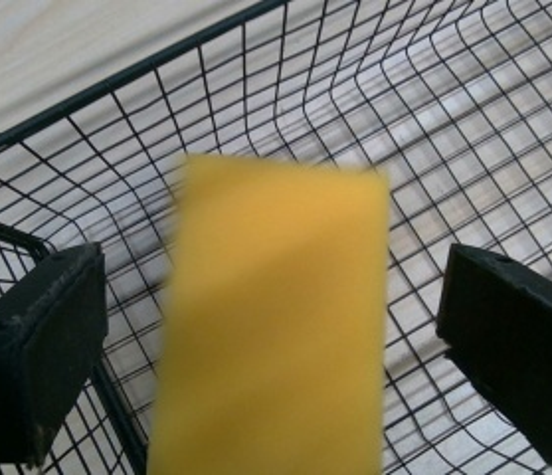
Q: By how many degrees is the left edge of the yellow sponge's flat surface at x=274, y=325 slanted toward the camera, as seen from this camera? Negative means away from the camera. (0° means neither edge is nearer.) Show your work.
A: Normal (right, down, forward): (0.06, -0.21, -0.98)
Result: 3
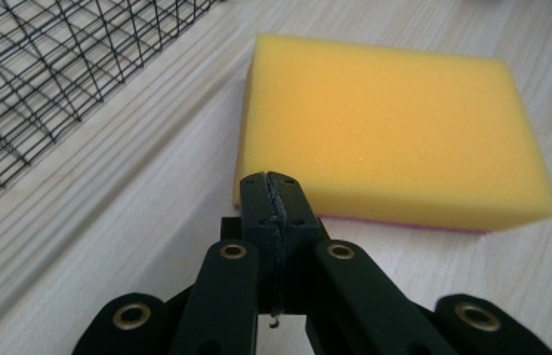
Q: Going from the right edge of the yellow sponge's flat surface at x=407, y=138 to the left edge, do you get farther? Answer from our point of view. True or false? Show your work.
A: Normal (right, down, forward): (0.14, -0.40, -0.91)
Result: false
